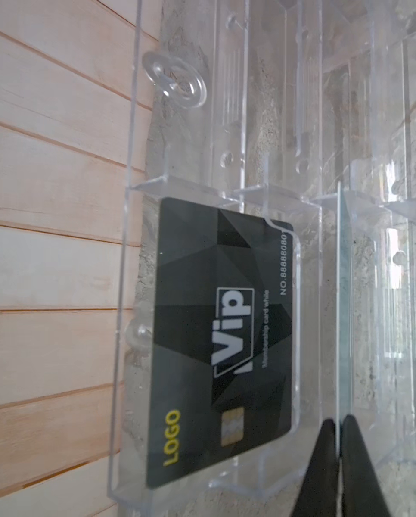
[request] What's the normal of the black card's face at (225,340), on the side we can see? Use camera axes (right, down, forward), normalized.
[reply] x=0.39, y=-0.04, z=-0.92
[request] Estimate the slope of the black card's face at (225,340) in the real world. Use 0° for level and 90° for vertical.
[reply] 77°
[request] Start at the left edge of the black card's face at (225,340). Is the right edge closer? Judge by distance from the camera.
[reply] No
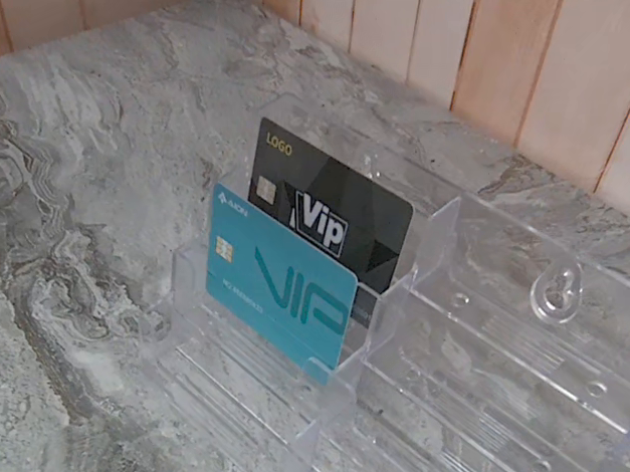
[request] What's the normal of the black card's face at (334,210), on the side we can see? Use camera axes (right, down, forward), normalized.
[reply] x=-0.66, y=0.18, z=-0.73
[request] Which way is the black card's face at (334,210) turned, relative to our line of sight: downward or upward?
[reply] Down
